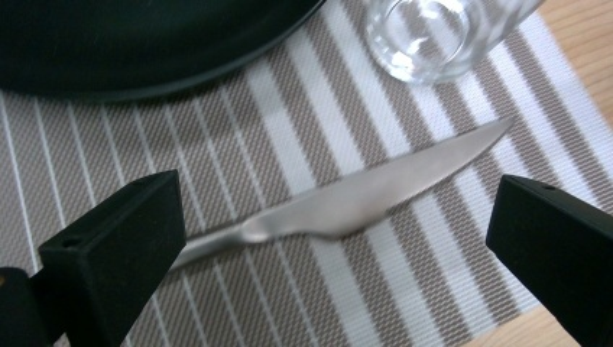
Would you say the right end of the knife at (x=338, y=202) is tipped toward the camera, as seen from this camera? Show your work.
Ends: right (x=519, y=136); left (x=168, y=262)
Axis, left to right (right, down, forward): [0.94, -0.32, 0.14]
Result: no
